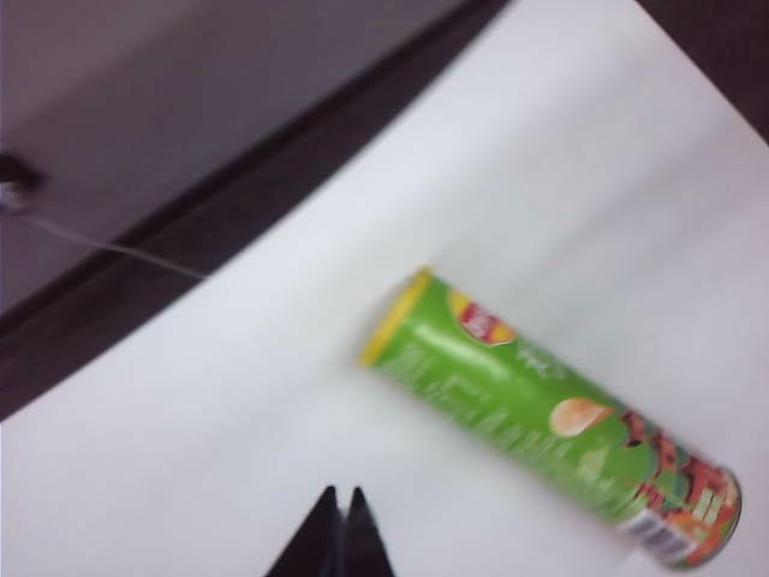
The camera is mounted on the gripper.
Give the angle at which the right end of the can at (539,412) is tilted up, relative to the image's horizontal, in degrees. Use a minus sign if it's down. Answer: -36
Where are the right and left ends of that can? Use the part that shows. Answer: (723,546) and (392,305)
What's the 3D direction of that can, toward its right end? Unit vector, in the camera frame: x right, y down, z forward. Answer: x=0.81, y=0.59, z=0.00
